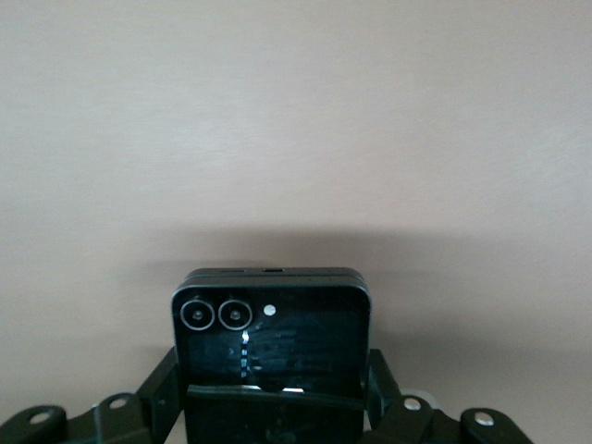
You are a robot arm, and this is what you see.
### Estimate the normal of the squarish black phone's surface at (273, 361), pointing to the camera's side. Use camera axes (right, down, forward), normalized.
[0.02, 0.18, -0.98]

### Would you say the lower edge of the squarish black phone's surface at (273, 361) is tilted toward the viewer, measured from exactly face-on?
no

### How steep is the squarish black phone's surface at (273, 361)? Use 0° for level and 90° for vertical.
5 degrees

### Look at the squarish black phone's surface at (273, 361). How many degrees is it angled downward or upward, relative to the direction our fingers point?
6 degrees down

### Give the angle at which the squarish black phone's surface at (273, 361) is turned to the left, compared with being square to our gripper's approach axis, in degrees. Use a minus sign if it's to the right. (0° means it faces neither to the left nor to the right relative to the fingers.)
-2

